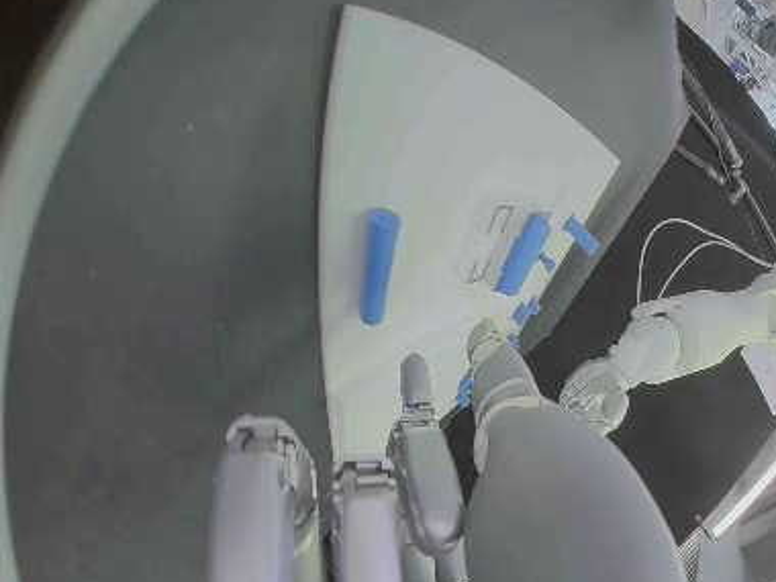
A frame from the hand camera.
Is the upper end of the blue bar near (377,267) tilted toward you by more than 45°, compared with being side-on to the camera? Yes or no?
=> No
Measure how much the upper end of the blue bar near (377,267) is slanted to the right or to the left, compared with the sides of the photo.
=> Right by 8°
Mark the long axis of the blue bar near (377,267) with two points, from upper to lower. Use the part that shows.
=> (386,209) and (370,324)
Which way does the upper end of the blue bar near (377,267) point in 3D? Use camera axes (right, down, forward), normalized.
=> [0.15, -0.80, -0.59]
